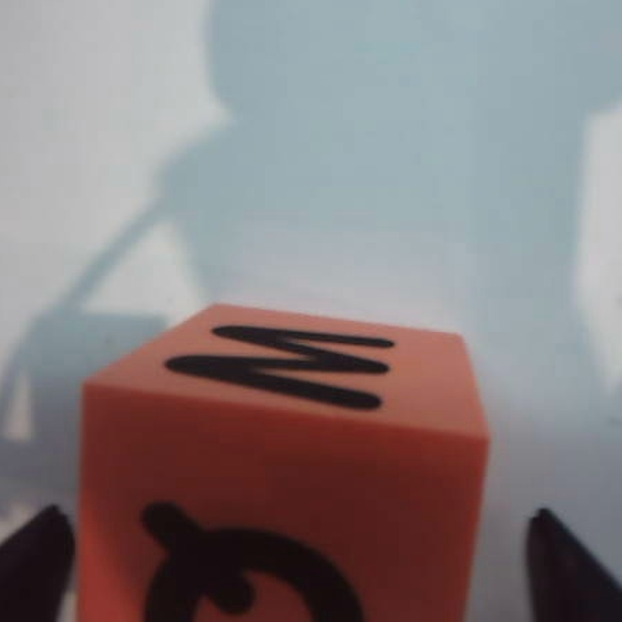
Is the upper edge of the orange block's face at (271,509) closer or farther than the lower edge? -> closer
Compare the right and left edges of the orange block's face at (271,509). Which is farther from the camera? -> the left edge
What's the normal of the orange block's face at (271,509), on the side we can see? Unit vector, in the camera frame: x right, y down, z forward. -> (-0.15, 0.19, -0.97)
